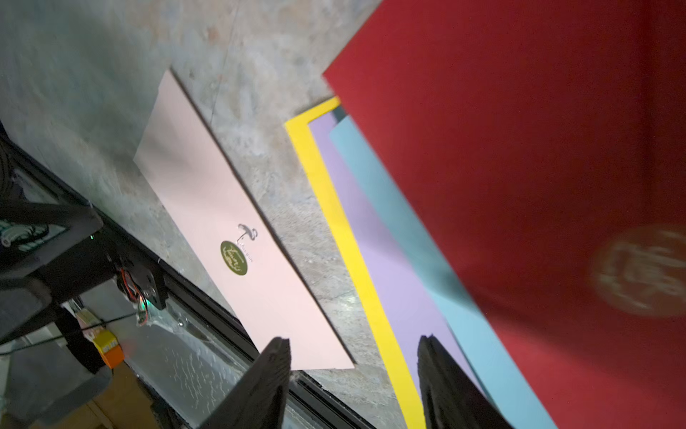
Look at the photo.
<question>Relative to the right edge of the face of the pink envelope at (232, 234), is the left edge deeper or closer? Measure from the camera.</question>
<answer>deeper</answer>
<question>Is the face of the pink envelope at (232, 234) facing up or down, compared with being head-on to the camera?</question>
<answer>down</answer>
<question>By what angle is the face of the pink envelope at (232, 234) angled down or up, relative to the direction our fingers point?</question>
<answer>down by 1°</answer>
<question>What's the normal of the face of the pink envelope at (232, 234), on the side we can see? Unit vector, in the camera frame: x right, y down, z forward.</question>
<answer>(-0.44, 0.42, -0.79)</answer>
